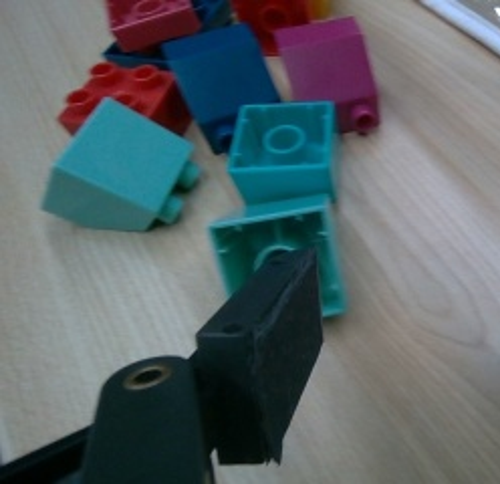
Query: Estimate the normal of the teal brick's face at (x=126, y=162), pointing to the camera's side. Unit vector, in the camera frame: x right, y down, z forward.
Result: x=0.38, y=-0.26, z=-0.89
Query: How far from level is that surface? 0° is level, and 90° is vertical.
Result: 44°
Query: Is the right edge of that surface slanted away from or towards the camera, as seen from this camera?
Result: Away
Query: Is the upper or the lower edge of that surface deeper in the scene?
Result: Upper
